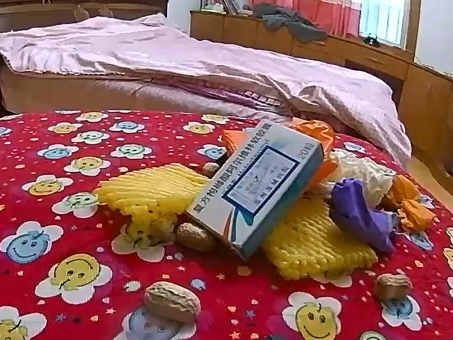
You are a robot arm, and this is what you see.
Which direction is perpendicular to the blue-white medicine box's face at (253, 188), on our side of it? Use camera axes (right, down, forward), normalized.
[-0.34, -0.59, -0.74]
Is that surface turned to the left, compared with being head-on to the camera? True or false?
true
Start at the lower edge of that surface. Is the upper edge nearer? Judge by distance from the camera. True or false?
false
